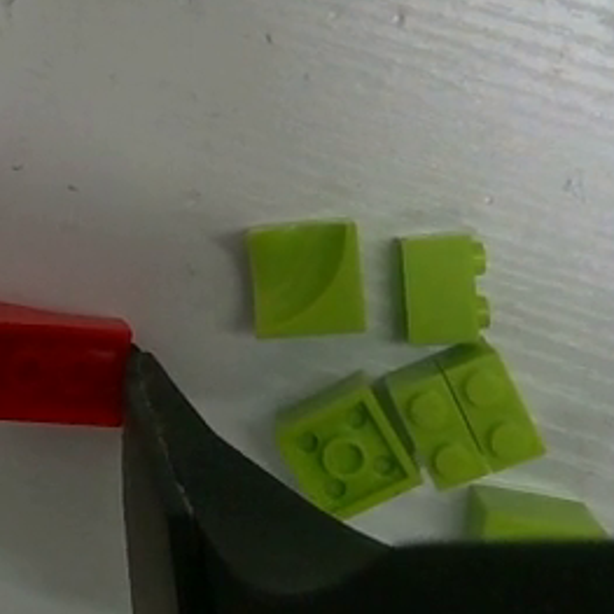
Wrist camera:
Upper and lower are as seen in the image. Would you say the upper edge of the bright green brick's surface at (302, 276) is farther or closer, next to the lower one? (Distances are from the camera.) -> Farther
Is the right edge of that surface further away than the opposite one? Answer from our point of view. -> No
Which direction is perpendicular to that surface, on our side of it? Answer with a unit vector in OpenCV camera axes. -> (-0.42, -0.16, -0.89)
